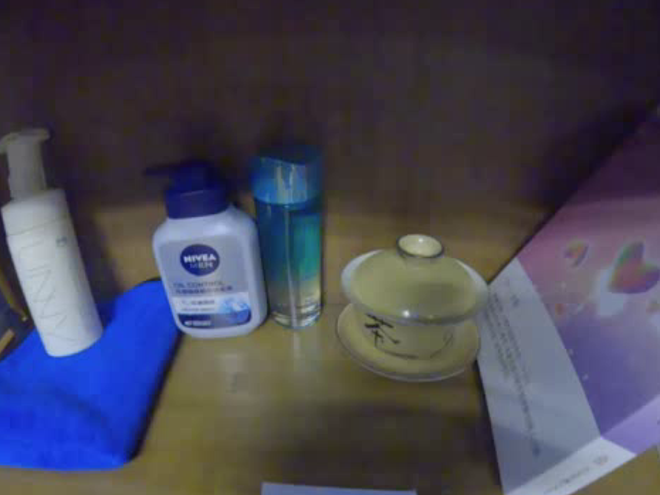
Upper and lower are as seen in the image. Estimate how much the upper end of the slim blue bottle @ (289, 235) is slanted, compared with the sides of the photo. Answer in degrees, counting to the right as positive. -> -2
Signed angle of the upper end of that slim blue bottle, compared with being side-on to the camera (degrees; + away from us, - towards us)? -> -33
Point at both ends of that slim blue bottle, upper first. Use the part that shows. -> (286, 145) and (293, 328)
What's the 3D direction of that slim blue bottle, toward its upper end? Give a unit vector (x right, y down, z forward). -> [0.03, -0.84, -0.53]
